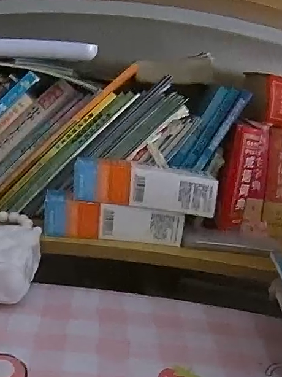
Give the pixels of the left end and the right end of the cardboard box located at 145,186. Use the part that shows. 73,176 and 216,200
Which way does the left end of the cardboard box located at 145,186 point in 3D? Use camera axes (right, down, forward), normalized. [-0.99, -0.14, -0.08]
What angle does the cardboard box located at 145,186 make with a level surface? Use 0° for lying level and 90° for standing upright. 3 deg
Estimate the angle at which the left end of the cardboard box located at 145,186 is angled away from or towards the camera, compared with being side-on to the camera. 5 deg towards
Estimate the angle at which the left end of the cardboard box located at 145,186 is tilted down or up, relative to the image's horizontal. 10 deg up
